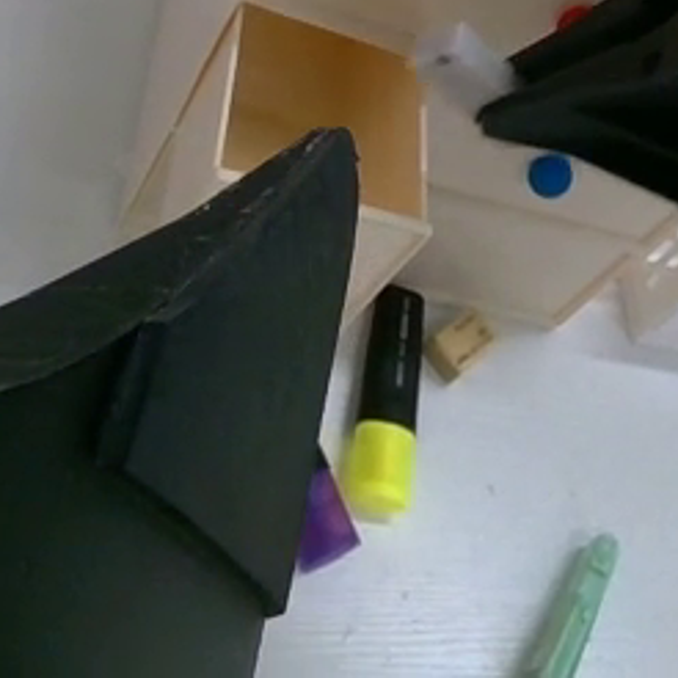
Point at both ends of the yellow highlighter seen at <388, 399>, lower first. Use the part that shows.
<372, 520> and <402, 286>
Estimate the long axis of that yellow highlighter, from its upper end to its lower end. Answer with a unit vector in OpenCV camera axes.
x=-0.13, y=0.85, z=-0.52
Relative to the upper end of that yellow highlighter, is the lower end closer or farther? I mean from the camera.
Closer.
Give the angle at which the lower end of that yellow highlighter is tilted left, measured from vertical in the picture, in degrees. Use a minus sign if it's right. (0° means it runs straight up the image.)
7
